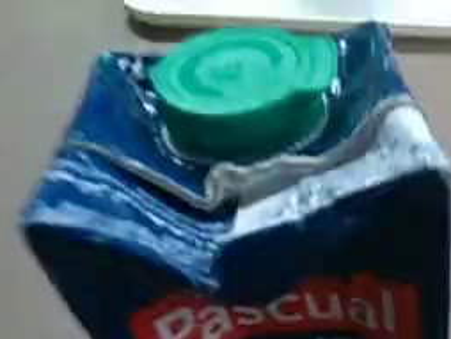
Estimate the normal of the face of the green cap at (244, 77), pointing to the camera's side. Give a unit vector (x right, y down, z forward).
[-0.24, -0.80, -0.56]
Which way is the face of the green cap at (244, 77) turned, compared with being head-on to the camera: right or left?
left
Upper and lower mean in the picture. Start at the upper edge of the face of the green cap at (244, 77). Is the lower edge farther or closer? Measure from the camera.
closer
